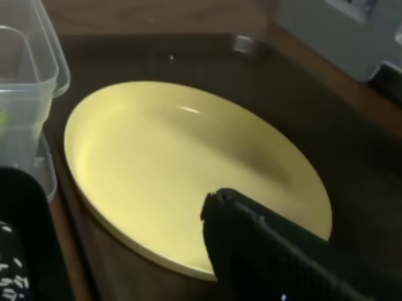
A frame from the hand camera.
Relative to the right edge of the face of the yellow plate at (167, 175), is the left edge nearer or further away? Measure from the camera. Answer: nearer
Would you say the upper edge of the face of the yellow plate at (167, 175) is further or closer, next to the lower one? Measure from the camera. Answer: further
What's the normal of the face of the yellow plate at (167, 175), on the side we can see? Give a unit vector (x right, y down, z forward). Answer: x=0.34, y=-0.71, z=-0.62
